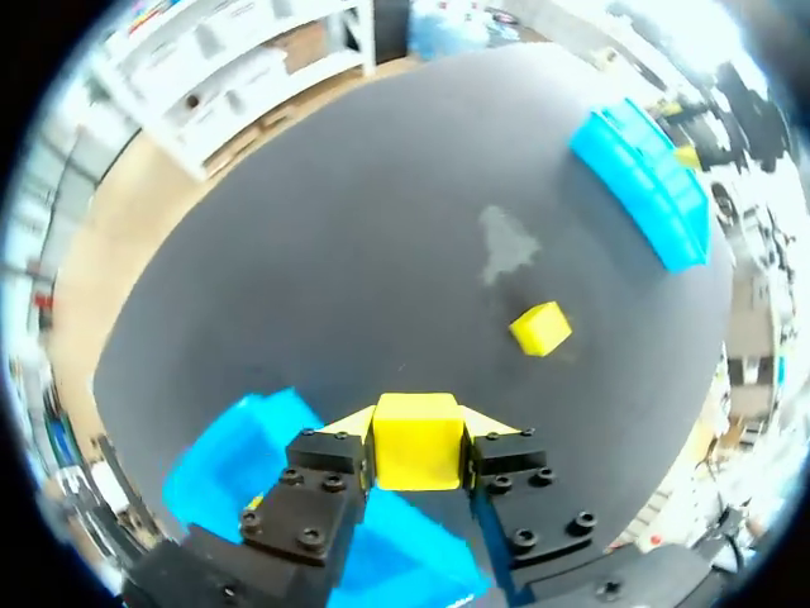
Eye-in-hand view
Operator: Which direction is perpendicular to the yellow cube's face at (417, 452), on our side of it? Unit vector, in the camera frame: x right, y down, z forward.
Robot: (-0.07, -0.04, -1.00)
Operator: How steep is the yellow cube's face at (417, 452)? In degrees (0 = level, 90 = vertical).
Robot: 9°.
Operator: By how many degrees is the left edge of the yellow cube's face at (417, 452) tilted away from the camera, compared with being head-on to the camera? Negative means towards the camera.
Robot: 2
